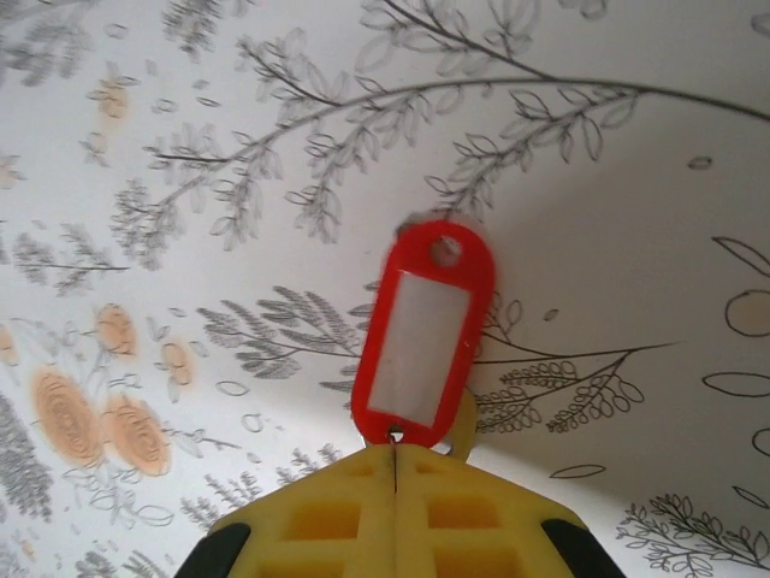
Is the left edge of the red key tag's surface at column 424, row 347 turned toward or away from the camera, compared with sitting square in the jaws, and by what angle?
21° away from the camera

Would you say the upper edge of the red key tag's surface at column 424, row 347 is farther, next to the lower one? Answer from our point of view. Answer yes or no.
no

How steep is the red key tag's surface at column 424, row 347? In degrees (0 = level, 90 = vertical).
8°

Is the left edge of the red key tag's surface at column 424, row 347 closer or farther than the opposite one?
farther

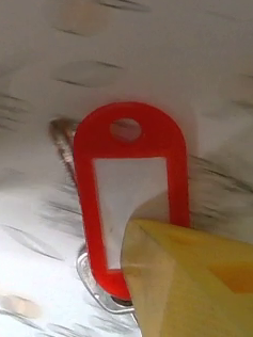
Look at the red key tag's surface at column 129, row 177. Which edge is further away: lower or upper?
the lower edge

